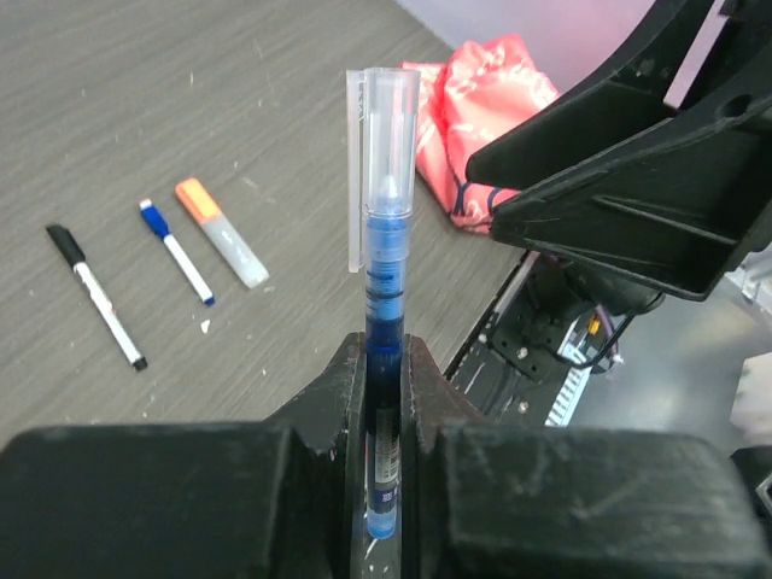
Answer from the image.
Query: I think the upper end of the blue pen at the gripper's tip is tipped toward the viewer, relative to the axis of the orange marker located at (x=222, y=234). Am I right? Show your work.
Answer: Ends: upper (x=386, y=69); lower (x=382, y=538)
Axis, lower to upper (right, down, forward): [0.01, -0.90, -0.43]
Other ends: upper (x=181, y=182); lower (x=261, y=283)
Other axis, lower to upper: [-0.63, -0.77, 0.06]
Result: yep
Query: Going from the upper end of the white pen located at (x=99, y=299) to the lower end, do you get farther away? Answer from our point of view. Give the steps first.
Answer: Ends: lower (x=141, y=370); upper (x=55, y=223)
Axis, upper to lower (right, down, forward): [0.56, 0.82, -0.13]
Result: nope
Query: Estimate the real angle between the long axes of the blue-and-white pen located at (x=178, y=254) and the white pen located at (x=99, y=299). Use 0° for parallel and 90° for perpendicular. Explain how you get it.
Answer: Ends: upper (x=142, y=201); lower (x=213, y=303)
Axis, lower to upper (right, down, forward): [-0.59, -0.80, 0.08]
Other ends: upper (x=55, y=223); lower (x=141, y=370)
Other axis, lower to upper: [-0.56, -0.82, 0.13]
Result: 3 degrees
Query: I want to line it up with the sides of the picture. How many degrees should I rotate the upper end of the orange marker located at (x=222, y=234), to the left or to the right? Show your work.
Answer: Ends: upper (x=181, y=182); lower (x=261, y=283)
Result: turn it 38 degrees to the right
